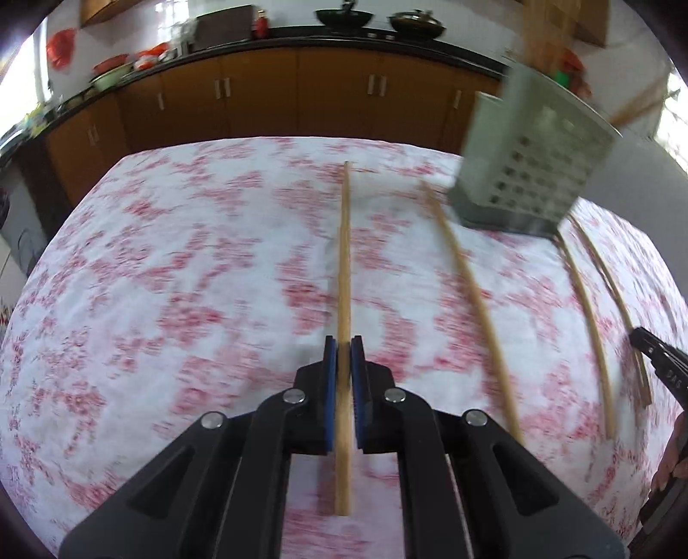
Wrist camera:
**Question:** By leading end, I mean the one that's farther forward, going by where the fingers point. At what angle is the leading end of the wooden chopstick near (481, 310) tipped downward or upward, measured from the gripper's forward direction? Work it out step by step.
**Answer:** Ends: upper (421, 182); lower (517, 445)
Axis, lower to upper (right, down, forward): [-0.08, -0.79, 0.61]
Fingers: [-0.02, -0.26, 0.97]
Result: 37 degrees up

